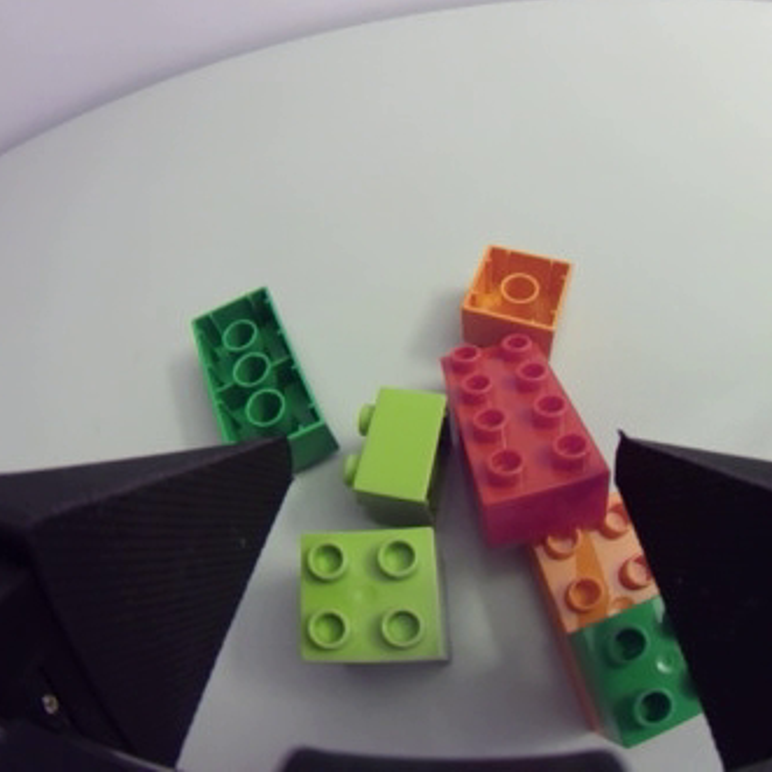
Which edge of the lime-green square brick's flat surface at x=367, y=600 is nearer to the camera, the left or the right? Right
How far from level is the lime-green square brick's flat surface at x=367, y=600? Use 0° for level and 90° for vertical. 2°
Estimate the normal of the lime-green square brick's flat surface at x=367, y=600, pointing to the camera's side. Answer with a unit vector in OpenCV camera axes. (-0.13, -0.49, -0.86)
